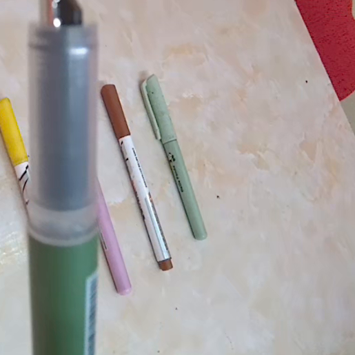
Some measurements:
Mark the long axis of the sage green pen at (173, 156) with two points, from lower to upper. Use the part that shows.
(203, 239) and (145, 77)
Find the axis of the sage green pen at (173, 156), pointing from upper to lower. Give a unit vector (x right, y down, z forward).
[0.34, 0.94, 0.01]
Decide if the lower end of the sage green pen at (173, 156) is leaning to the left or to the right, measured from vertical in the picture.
to the right
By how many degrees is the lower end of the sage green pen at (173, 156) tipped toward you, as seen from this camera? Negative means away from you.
2
